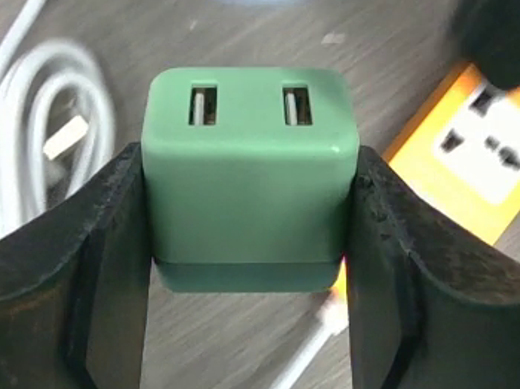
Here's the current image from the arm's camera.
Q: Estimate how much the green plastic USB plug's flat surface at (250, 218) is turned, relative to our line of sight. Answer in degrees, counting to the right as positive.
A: 1
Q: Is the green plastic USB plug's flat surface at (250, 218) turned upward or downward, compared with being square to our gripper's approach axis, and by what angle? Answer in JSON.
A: {"direction": "up", "degrees": 18}
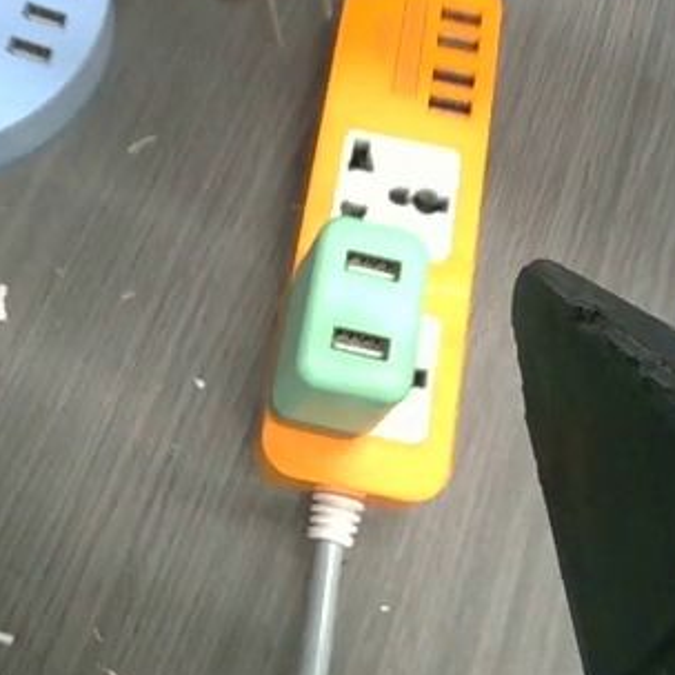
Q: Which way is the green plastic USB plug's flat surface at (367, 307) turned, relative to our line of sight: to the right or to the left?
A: Right.
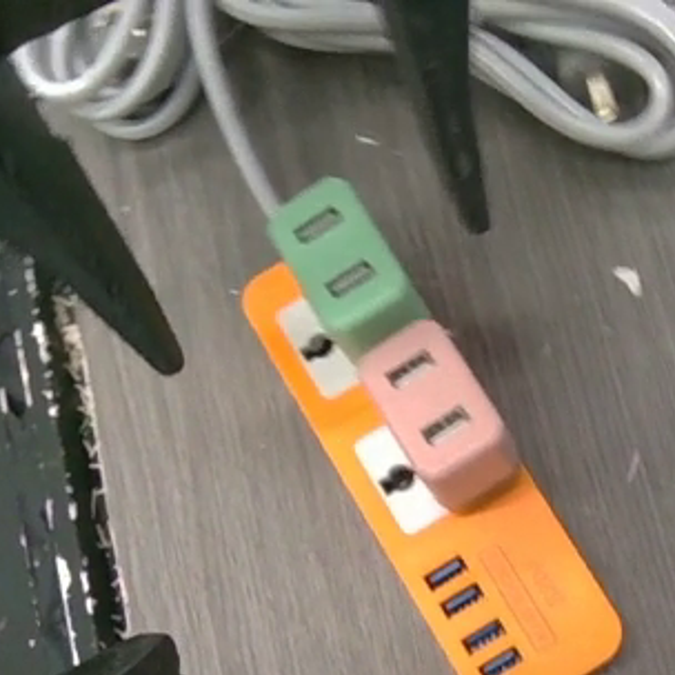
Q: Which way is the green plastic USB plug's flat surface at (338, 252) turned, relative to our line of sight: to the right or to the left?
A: Left.
